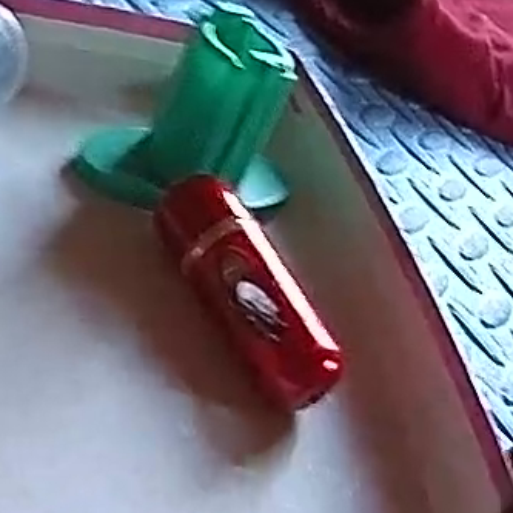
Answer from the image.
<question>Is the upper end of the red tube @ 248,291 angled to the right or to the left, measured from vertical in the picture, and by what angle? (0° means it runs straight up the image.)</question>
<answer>33° left</answer>
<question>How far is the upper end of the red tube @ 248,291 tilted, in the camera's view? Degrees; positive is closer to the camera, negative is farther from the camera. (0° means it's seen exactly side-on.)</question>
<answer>-23</answer>
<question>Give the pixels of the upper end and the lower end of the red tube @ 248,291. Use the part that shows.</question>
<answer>177,183 and 316,400</answer>
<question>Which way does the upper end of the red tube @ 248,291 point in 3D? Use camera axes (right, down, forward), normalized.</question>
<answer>[-0.52, -0.75, 0.41]</answer>
